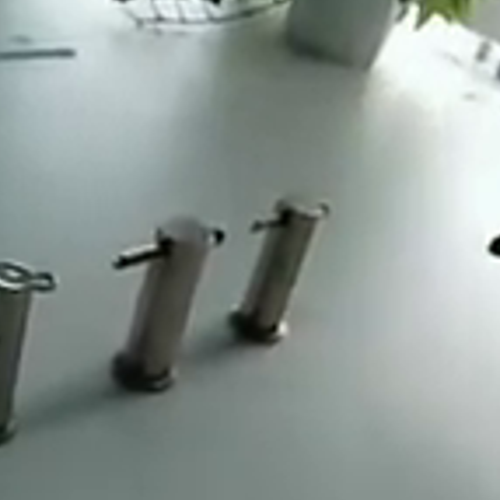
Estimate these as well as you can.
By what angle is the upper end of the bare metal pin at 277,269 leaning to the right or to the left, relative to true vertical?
2° to the left
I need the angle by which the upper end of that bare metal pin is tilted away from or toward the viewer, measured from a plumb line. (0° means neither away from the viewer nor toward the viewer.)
4° away from the viewer
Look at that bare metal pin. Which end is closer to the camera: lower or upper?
The upper end
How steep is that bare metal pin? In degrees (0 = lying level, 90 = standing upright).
86°
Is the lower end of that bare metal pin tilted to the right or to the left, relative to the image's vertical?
To the left
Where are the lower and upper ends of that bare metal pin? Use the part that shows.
252,340 and 302,196
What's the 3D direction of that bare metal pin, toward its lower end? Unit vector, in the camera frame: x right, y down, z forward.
[-0.28, 0.88, 0.39]
